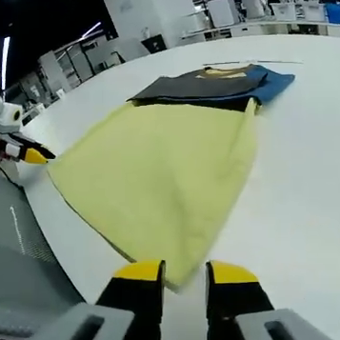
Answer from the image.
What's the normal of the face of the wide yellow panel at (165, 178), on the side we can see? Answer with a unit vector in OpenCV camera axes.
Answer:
[-0.35, -0.72, -0.60]
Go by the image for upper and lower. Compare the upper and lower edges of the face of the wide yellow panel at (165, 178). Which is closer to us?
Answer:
the lower edge
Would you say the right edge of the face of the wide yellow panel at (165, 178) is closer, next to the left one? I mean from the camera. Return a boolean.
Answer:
true
